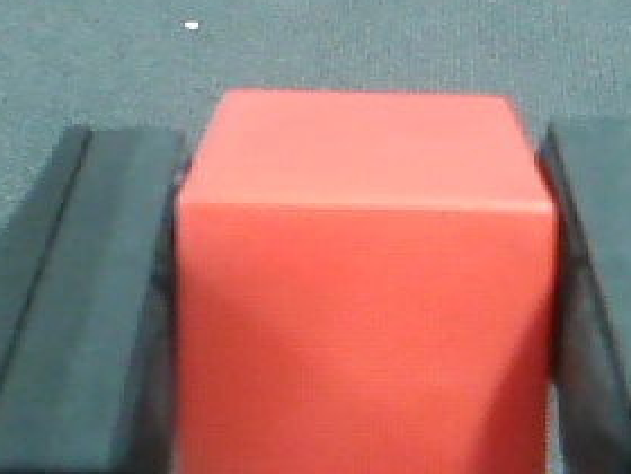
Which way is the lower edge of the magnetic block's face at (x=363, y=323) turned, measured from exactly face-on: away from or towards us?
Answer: away from us
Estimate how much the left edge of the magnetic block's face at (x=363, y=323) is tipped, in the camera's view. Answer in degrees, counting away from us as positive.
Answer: 1
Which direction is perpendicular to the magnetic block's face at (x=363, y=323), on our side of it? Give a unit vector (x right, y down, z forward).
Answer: (-0.06, 0.45, -0.89)
